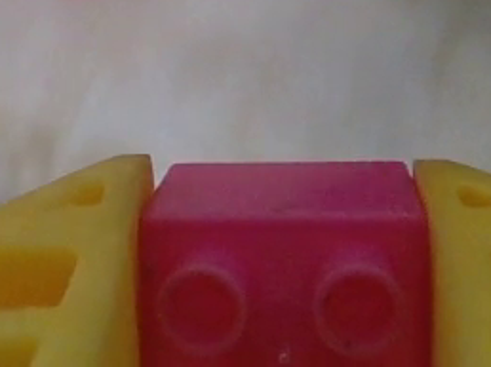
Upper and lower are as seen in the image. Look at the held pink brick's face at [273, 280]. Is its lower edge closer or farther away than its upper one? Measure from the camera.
Farther away
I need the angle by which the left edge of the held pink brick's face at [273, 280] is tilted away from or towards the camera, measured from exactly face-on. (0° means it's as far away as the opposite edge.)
1 degree away
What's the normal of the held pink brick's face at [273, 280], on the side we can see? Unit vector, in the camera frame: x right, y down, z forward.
[-0.05, 0.21, -0.98]
